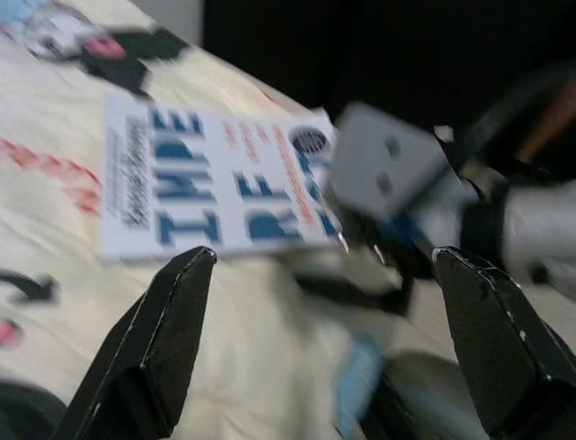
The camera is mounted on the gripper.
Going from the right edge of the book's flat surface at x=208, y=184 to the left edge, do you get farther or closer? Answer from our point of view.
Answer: Closer.
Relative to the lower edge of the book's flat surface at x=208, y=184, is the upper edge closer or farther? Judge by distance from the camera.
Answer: Farther.
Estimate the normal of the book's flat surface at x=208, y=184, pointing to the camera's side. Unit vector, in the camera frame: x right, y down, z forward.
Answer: [0.33, -0.48, -0.81]
